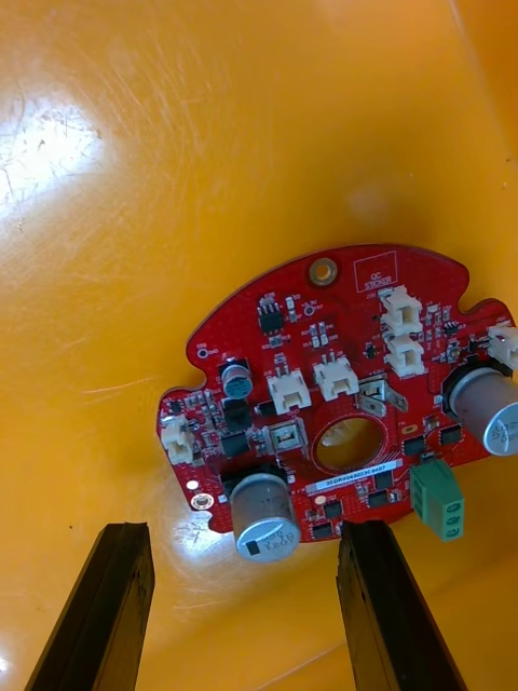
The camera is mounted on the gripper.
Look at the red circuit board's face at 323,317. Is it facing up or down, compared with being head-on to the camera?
down
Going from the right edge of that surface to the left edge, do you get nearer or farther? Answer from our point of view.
nearer
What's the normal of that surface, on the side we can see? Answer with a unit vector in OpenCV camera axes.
(0.18, 0.47, -0.86)
